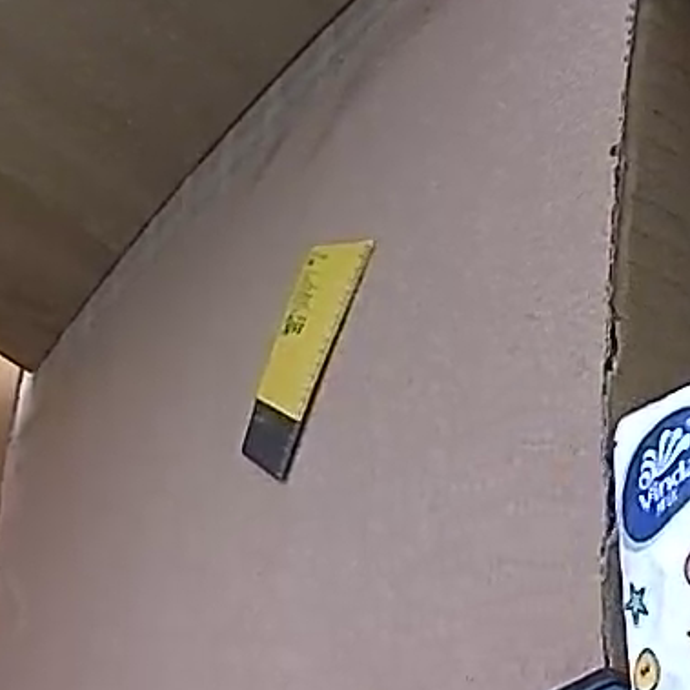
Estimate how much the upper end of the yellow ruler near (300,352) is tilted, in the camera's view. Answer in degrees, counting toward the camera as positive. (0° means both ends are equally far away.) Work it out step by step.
Ends: upper (347,231); lower (259,473)
Axis, lower to upper (right, down, forward): x=0.36, y=-0.93, z=0.03
Result: 0

